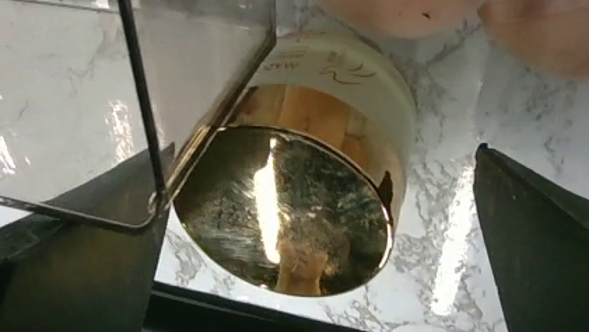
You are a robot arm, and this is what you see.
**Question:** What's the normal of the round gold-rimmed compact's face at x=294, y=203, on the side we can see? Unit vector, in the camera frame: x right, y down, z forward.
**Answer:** x=-0.23, y=0.59, z=-0.77

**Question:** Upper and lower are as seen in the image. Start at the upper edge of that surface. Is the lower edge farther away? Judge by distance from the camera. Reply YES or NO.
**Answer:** YES

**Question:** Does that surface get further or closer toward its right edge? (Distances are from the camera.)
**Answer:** Closer

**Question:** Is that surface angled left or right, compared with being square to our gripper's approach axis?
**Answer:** Left

